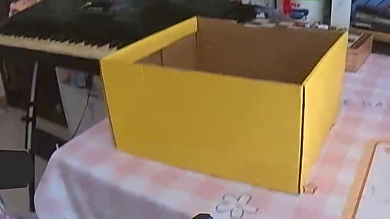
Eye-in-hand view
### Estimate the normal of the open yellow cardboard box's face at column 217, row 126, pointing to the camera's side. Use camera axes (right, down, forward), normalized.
x=-0.50, y=0.42, z=-0.75

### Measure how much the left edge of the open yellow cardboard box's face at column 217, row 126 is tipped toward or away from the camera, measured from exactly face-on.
31° away from the camera.

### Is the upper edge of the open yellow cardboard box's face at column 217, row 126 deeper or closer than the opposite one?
Closer.

